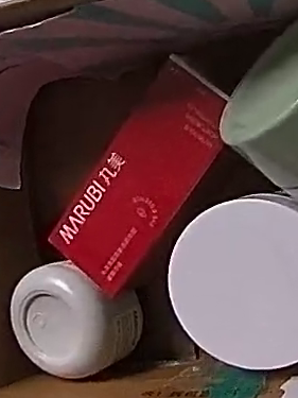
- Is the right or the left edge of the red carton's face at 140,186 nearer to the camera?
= the right edge
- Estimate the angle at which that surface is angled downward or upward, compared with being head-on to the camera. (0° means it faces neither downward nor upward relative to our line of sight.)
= 5 degrees downward
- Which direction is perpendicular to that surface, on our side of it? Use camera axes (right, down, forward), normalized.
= [-0.43, 0.09, -0.90]
